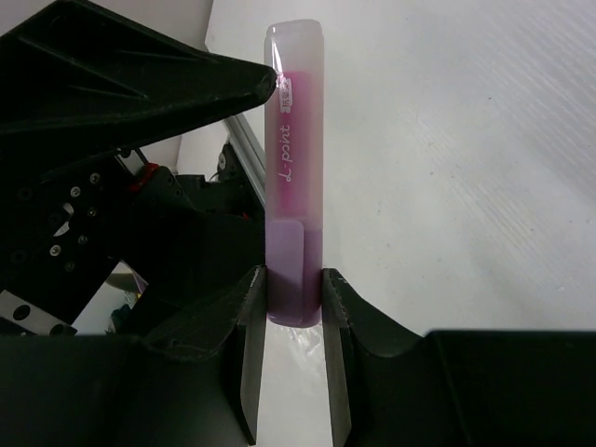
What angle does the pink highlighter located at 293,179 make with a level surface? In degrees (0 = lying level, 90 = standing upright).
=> 5°
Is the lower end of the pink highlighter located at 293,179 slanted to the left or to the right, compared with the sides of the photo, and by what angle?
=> 0°
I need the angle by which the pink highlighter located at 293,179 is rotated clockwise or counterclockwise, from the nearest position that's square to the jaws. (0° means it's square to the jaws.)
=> 1° clockwise
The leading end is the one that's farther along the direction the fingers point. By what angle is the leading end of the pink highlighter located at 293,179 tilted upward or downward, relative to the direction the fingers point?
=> 46° upward
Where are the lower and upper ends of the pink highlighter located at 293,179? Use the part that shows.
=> 293,326 and 294,19
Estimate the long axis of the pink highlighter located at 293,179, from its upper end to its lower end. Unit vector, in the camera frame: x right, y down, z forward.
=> (-0.01, 1.00, 0.10)
